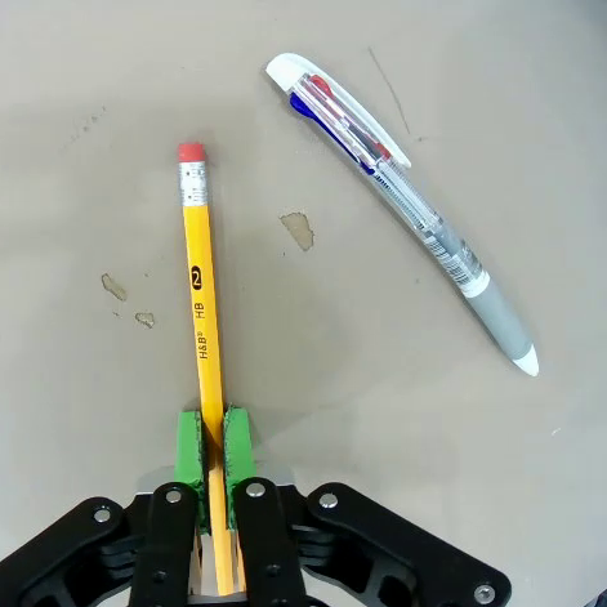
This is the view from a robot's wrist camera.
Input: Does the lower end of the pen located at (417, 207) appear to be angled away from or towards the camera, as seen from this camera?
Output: away
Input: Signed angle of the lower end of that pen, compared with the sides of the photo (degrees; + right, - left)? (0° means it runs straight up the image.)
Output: 39
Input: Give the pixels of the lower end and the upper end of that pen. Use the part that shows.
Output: (533, 378) and (276, 55)
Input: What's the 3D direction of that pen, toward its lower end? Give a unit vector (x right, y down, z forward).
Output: [0.66, 0.66, 0.35]
